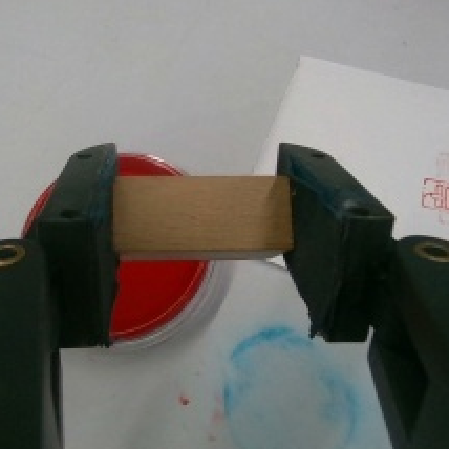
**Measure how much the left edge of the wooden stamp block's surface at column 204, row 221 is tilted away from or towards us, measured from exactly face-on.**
towards by 6 degrees

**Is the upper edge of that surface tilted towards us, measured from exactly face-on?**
nope

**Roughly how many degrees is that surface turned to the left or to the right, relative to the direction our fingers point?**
right by 3 degrees

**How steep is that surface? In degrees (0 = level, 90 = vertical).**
13 degrees

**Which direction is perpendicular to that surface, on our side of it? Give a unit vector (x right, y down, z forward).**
(0.14, -0.23, -0.96)

